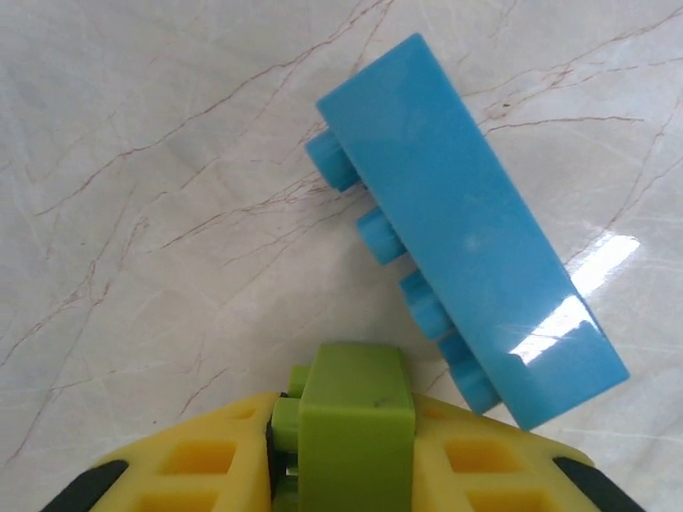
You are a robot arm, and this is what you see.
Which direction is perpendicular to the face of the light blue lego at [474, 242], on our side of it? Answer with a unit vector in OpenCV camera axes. (-0.09, 0.11, -0.99)
